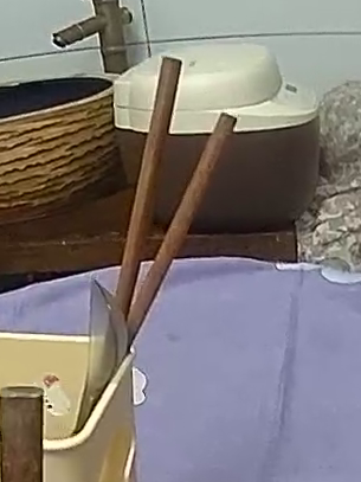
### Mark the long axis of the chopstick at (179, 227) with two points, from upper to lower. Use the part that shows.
(230, 114) and (126, 340)

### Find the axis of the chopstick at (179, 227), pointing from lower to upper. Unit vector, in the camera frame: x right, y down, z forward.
(0.43, -0.90, -0.12)

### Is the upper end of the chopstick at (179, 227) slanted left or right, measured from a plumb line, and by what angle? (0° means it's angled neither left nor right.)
right by 31°

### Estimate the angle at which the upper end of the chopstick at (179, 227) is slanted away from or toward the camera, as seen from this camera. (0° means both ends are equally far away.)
toward by 6°

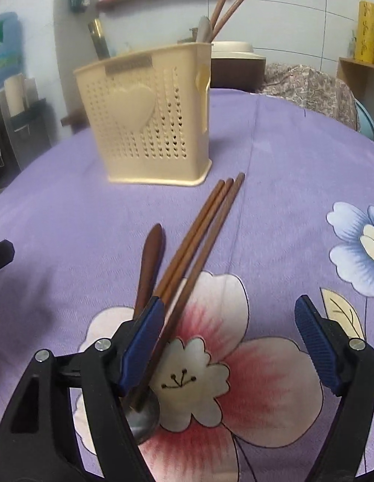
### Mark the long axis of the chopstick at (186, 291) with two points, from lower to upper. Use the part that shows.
(133, 408) and (244, 173)

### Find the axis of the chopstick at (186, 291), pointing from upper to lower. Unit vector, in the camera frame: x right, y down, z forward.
(-0.41, 0.73, -0.55)

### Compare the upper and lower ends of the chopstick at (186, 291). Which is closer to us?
lower

